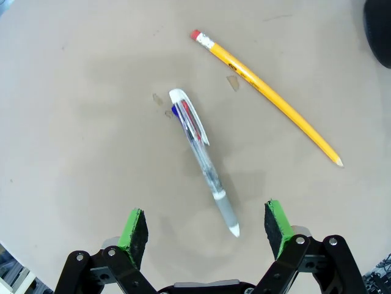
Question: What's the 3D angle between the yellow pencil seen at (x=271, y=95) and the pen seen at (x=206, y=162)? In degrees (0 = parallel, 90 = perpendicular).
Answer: 32°

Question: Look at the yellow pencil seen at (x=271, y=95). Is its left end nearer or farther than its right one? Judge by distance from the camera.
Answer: Nearer

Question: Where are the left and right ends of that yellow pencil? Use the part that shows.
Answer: (x=192, y=32) and (x=342, y=166)

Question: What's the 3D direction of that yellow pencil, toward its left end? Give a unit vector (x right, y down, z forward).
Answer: (-0.81, -0.54, -0.23)

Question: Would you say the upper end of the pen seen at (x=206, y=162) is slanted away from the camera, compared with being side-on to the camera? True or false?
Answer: False

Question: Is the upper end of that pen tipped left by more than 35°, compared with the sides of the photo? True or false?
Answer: False

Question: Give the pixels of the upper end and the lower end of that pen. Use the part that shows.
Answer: (x=175, y=88) and (x=236, y=237)

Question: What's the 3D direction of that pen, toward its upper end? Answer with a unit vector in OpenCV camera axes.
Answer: (-0.37, -0.88, -0.29)

